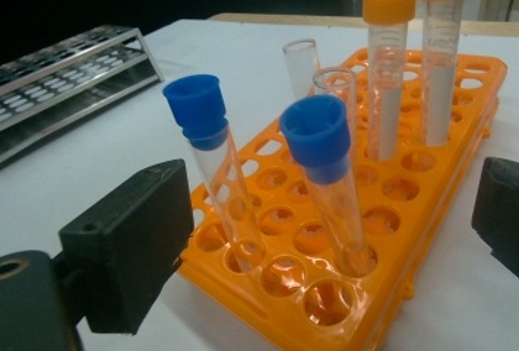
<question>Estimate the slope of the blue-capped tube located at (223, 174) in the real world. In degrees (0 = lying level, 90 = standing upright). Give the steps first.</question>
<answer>Ends: upper (188, 76); lower (256, 267)
Axis, lower to upper (right, down, forward): x=-0.18, y=-0.72, z=-0.67
Up: x=-0.28, y=-0.72, z=-0.64
Result: 84°</answer>
